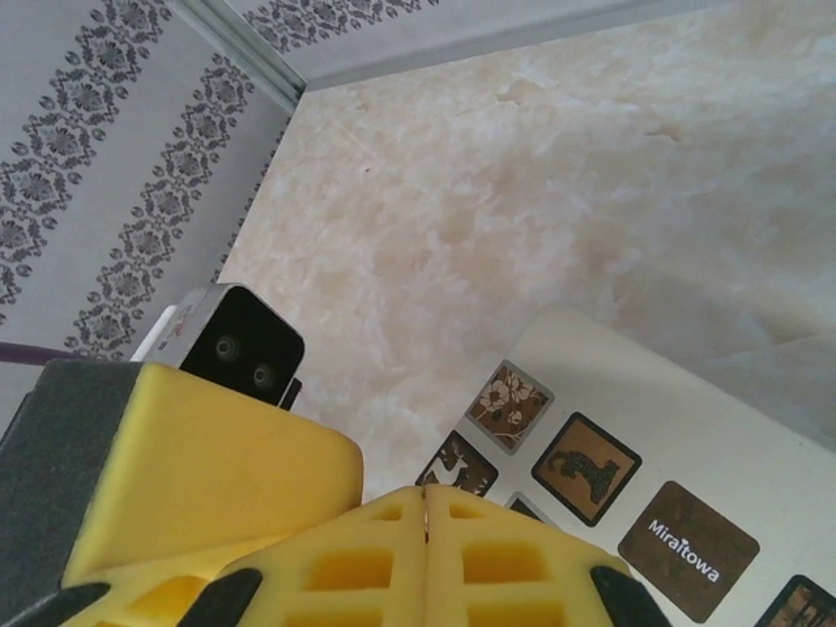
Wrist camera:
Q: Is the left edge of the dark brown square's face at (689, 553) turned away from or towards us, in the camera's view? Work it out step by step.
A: Normal (right, down, forward): (-0.57, -0.37, -0.74)
Result: away
